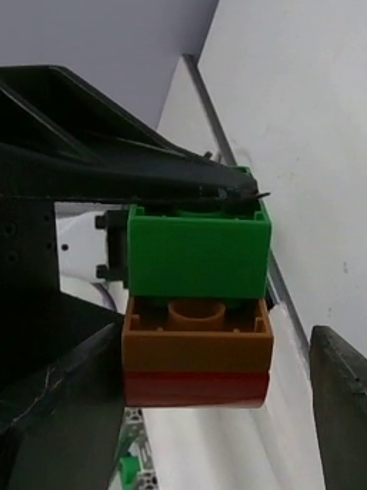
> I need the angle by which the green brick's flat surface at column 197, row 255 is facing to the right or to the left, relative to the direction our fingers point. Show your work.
Normal (right, down, forward): (-0.08, 0.34, -0.94)
Fingers: (0.07, -0.75, 0.66)
Result: To the right by 2°.
